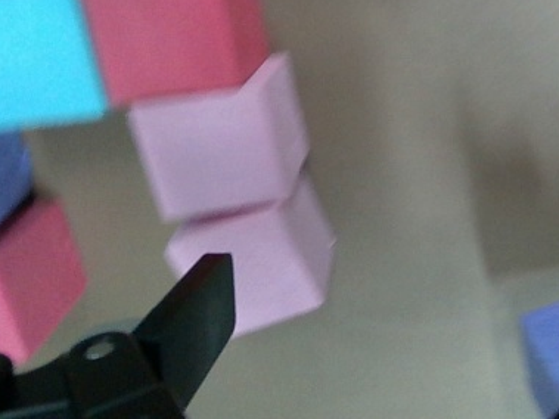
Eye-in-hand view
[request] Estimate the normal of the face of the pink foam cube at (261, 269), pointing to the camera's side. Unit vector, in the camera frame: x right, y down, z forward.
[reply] x=-0.13, y=0.50, z=-0.86
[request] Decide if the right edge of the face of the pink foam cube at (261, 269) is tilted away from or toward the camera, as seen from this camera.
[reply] Toward.
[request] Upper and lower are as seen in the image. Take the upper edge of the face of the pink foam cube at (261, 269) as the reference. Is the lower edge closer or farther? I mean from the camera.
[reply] Farther.
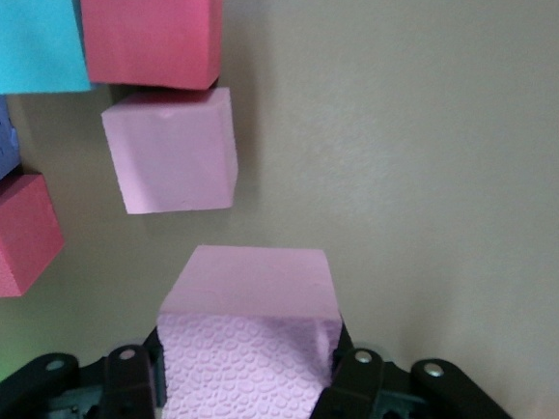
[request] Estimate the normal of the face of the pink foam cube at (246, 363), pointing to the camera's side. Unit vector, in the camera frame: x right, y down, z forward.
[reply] x=-0.04, y=0.28, z=-0.96
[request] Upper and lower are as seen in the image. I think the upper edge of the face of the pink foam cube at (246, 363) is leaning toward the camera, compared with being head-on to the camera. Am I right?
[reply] Yes.
